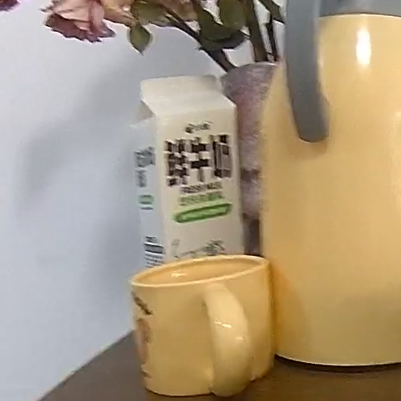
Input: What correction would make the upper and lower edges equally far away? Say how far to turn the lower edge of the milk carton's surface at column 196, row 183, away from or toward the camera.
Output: Turn it 3° away from the camera.
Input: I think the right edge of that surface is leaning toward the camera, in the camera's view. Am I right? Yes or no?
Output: No.
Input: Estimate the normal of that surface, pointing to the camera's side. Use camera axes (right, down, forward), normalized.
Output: [0.36, -0.02, -0.93]
